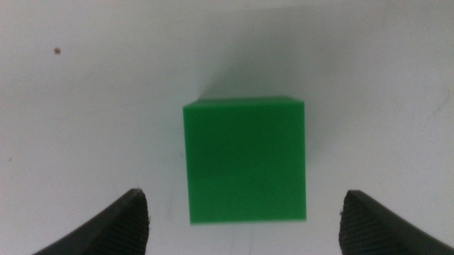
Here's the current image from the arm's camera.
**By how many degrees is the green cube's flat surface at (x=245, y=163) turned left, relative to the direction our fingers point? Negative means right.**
3

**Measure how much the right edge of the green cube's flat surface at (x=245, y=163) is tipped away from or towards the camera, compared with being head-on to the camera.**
0°.

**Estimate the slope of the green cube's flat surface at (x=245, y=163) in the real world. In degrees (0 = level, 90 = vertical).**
3°.

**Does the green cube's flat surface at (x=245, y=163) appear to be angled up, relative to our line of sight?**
No.

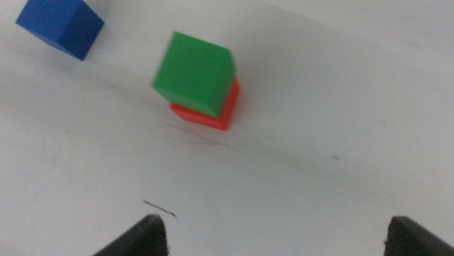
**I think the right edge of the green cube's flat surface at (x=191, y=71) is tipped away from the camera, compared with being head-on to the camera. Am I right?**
No.

